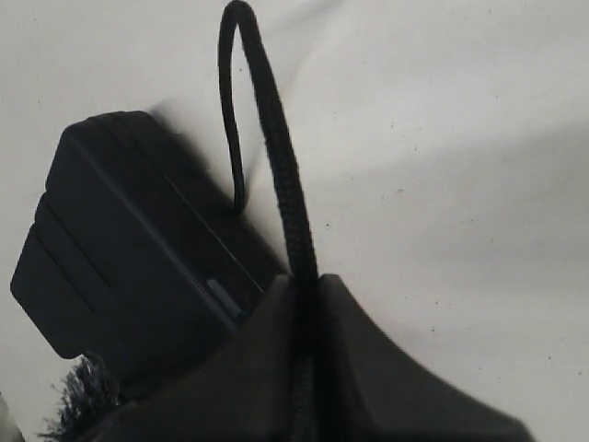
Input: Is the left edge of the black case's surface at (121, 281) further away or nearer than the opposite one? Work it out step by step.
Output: Normal (right, down, forward): x=-0.52, y=0.36, z=-0.78
Result: further away
